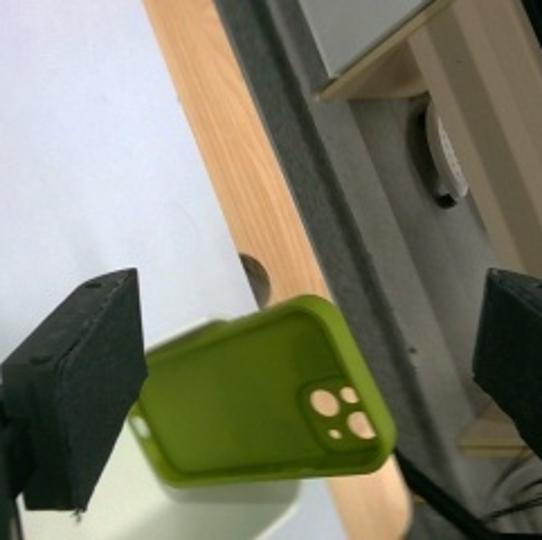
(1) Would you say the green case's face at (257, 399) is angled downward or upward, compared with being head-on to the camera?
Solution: downward
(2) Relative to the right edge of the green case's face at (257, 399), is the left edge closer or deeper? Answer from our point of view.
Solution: deeper
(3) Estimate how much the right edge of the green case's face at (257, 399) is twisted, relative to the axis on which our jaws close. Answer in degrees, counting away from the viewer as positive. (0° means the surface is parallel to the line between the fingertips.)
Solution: -31
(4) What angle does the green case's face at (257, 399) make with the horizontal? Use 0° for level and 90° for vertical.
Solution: 79°
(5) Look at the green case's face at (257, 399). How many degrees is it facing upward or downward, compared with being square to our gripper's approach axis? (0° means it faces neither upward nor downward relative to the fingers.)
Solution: downward by 7°
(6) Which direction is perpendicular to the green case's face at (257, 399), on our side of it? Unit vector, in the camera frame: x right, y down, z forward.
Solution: x=-0.50, y=0.34, z=-0.79
